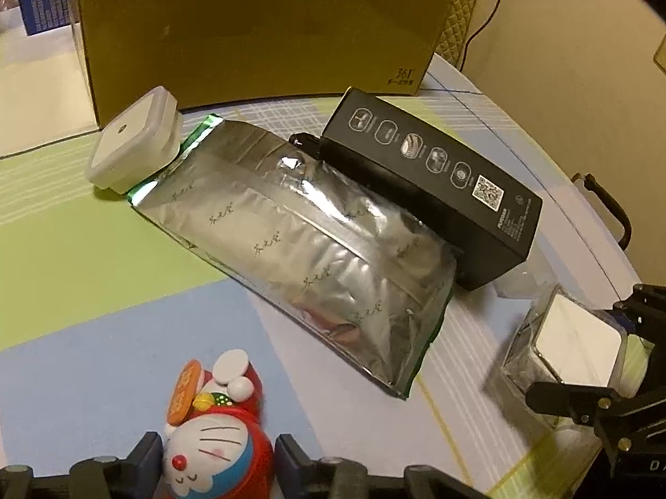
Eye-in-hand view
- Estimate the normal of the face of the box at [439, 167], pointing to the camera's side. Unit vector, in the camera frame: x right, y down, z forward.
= x=0.09, y=-0.32, z=-0.94
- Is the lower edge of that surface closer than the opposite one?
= yes
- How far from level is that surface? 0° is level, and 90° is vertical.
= 23°
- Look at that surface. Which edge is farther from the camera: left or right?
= the right edge
